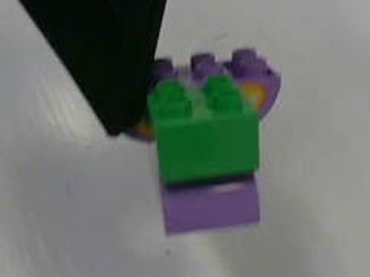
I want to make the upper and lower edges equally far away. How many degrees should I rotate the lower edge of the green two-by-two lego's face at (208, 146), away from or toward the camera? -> Turn it 21 degrees toward the camera.
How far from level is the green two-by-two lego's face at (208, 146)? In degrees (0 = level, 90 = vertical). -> 42 degrees.
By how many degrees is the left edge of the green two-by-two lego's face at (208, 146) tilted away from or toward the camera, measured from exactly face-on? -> 12 degrees toward the camera.
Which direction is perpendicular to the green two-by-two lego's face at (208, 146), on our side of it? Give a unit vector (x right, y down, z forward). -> x=0.16, y=0.33, z=-0.93
